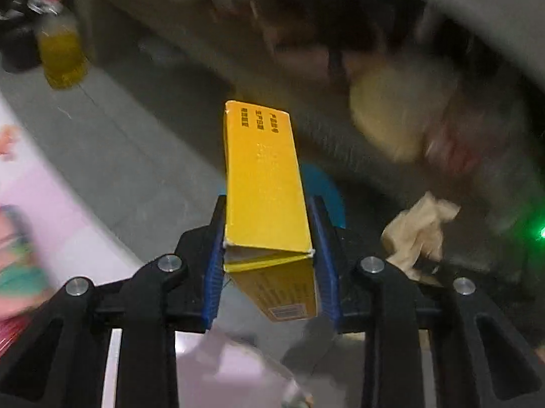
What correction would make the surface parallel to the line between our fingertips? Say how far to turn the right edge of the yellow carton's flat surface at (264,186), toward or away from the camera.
turn it 9° toward the camera
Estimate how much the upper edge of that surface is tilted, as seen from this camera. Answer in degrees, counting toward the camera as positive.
-33
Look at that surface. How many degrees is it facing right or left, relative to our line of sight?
12° right
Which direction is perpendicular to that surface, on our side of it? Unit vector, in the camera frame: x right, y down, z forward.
x=0.19, y=-0.49, z=-0.85
